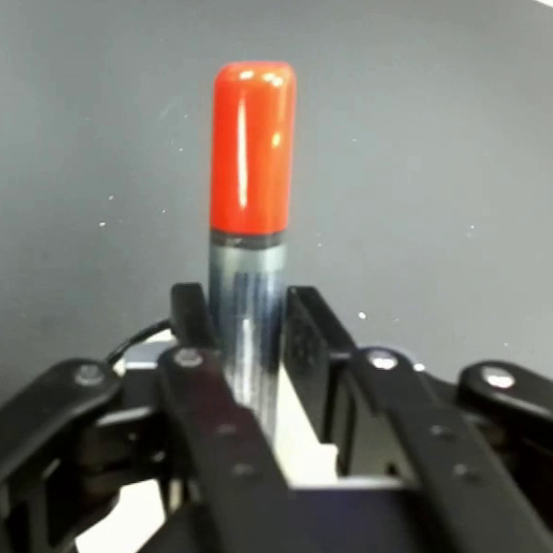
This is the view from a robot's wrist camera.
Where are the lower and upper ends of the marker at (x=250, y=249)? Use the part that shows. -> (x=248, y=436) and (x=252, y=62)
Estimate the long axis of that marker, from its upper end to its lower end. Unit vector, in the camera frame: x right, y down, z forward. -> x=-0.02, y=0.97, z=0.25
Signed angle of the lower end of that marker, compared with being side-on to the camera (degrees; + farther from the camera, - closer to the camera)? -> 13
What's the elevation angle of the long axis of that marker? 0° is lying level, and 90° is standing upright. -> 30°
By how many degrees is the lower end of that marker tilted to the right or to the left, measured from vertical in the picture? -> to the left by 1°
